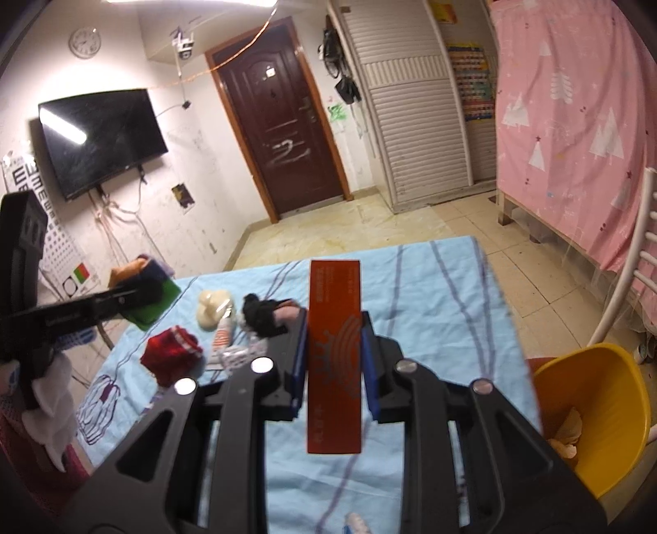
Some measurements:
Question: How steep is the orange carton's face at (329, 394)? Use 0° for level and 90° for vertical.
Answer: 37 degrees

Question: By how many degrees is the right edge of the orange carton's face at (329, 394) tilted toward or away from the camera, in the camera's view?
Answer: Away by 1 degree

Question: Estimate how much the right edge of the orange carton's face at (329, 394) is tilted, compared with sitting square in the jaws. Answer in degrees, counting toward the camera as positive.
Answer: -1

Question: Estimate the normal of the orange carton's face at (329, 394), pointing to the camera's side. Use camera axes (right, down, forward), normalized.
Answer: [0.01, -0.36, -0.93]

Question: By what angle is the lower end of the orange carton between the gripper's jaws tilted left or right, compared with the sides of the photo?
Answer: Left by 1 degree

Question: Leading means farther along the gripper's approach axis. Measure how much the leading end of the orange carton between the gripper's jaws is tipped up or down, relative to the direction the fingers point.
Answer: Up by 52 degrees

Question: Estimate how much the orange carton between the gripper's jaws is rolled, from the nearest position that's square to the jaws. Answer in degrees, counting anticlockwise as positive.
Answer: -1

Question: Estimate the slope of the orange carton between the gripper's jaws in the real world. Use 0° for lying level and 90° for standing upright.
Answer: 31 degrees

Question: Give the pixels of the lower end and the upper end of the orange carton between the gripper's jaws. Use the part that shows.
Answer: (333, 454) and (335, 260)

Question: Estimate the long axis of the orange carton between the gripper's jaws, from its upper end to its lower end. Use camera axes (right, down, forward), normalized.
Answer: [-0.02, 0.93, -0.36]

